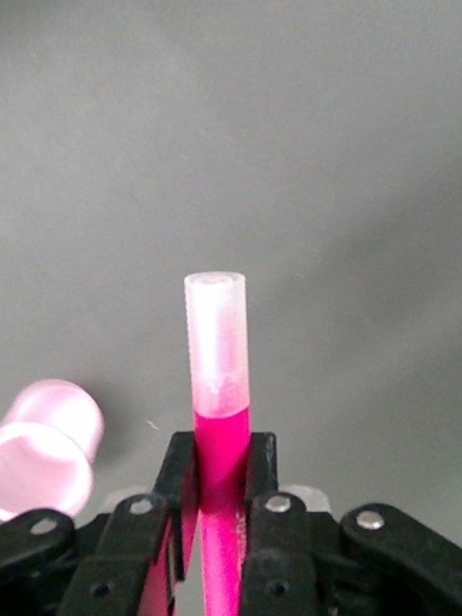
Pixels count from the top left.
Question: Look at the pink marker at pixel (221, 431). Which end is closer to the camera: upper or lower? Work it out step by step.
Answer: Ends: upper (217, 272); lower (227, 615)
Axis, lower to upper (right, down, forward): (-0.03, -0.99, -0.12)
Result: upper

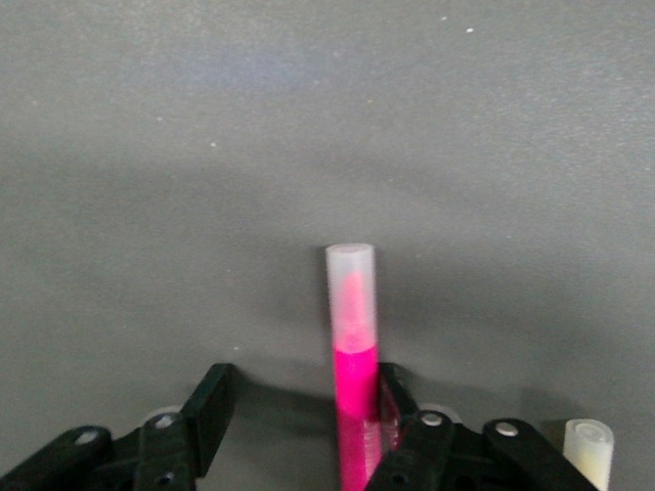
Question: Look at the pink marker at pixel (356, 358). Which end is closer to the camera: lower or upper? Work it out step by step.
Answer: Ends: upper (351, 244); lower (361, 490)
Axis, lower to upper (right, down, forward): (-0.05, -0.97, -0.22)
Result: upper

